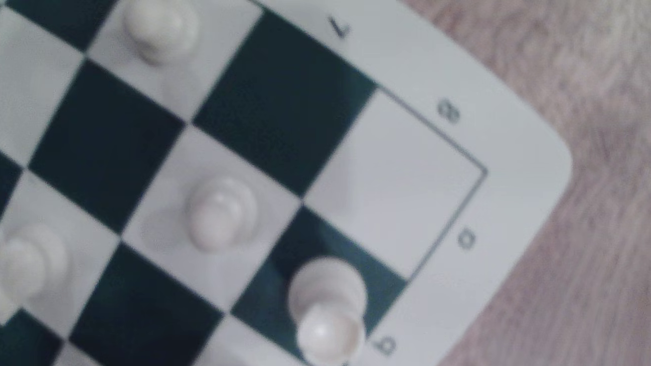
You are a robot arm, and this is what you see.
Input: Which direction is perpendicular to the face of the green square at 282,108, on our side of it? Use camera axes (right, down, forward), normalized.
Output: [0.03, 0.15, -0.99]
